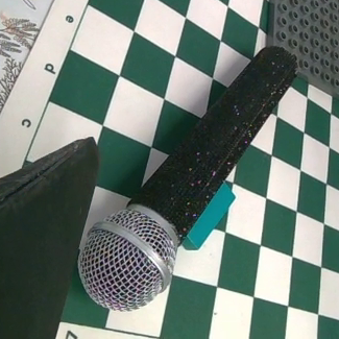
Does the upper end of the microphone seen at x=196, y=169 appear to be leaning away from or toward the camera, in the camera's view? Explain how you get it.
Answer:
Ends: upper x=285, y=49; lower x=96, y=304
Axis, lower to upper (right, down, forward): (0.53, -0.66, 0.54)
Result: away
